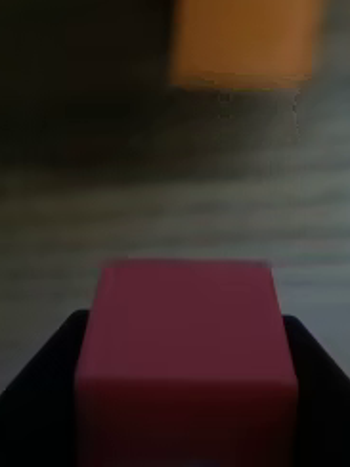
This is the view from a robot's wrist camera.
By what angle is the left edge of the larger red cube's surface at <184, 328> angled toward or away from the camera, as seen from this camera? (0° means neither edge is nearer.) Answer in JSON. {"direction": "toward", "degrees": 7}
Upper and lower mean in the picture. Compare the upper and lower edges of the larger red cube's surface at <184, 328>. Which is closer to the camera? the lower edge
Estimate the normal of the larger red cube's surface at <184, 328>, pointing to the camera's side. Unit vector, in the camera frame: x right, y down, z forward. x=0.07, y=-0.85, z=-0.53
